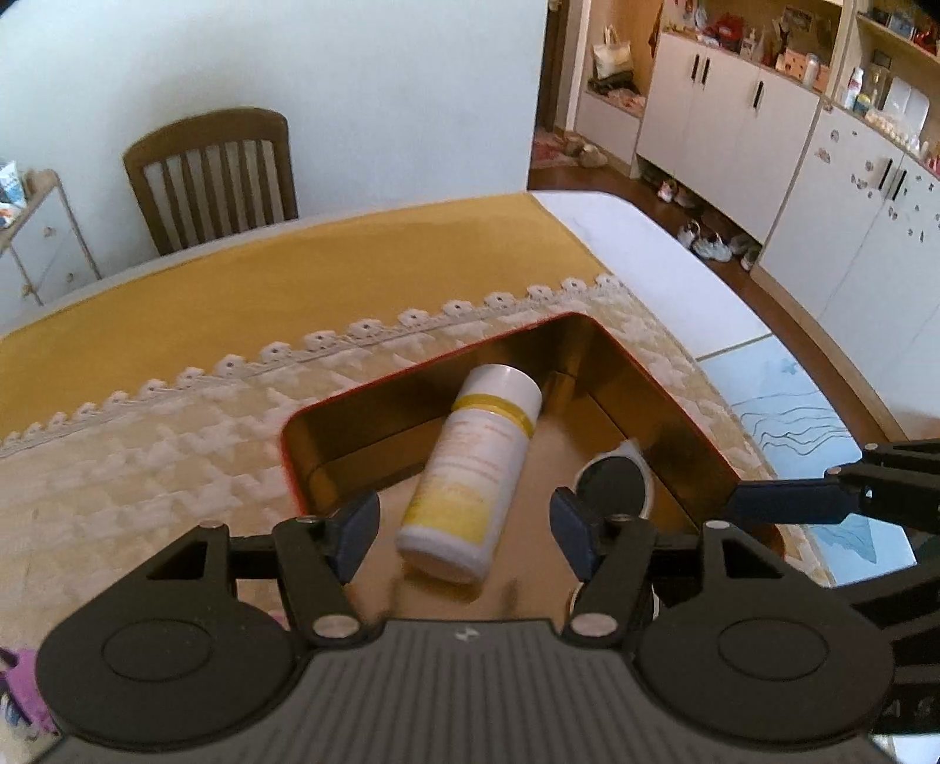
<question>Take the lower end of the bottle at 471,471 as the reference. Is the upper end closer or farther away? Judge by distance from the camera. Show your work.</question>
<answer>Ends: upper 507,366; lower 433,576
Axis, lower to upper (right, down, forward): [0.29, -0.72, 0.63]
Result: farther away</answer>
